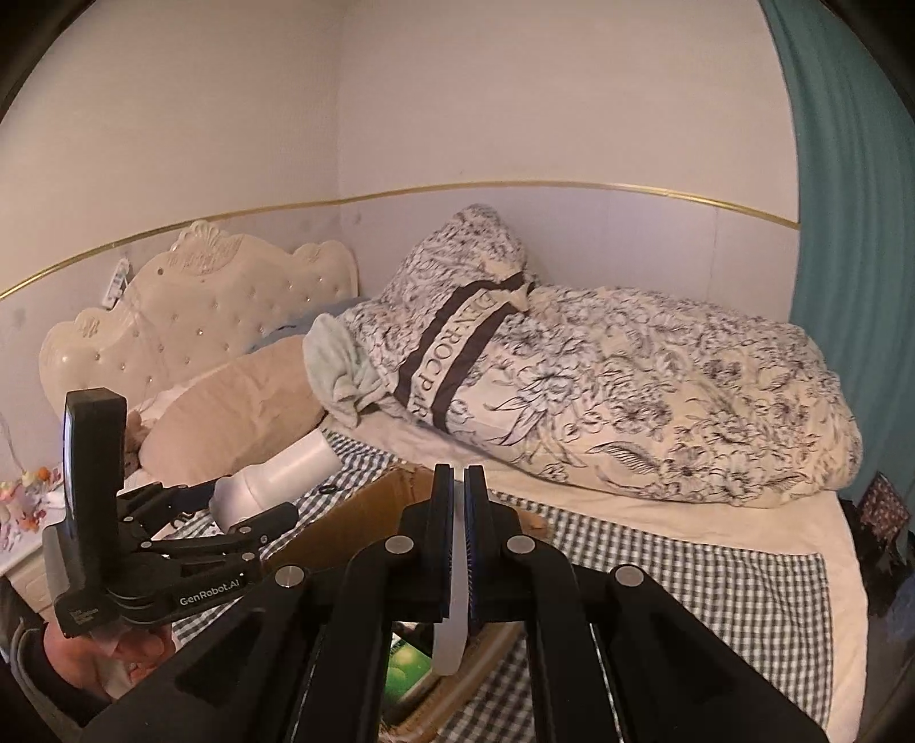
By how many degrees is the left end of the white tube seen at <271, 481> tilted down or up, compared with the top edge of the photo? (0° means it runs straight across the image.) 29° down
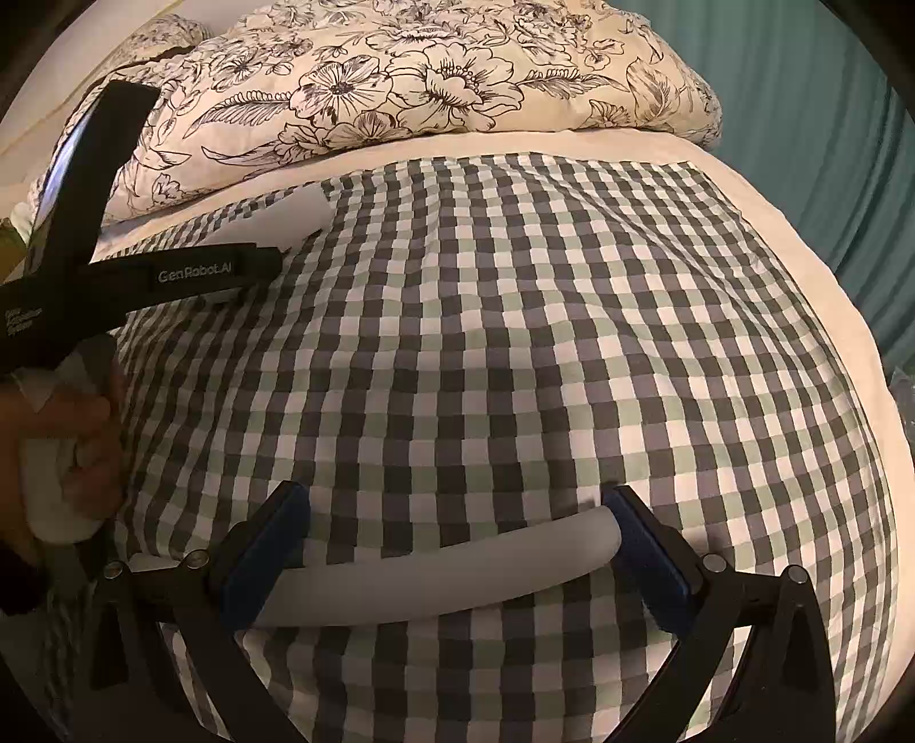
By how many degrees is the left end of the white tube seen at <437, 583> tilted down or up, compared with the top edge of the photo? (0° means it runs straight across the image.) 12° down
